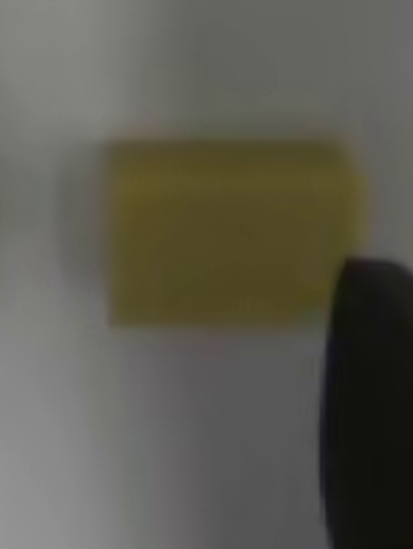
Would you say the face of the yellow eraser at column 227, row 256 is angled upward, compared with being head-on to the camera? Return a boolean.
False

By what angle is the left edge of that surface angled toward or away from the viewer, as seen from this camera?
6° toward.

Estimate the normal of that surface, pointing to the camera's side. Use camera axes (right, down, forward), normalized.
[0.07, 0.46, -0.88]

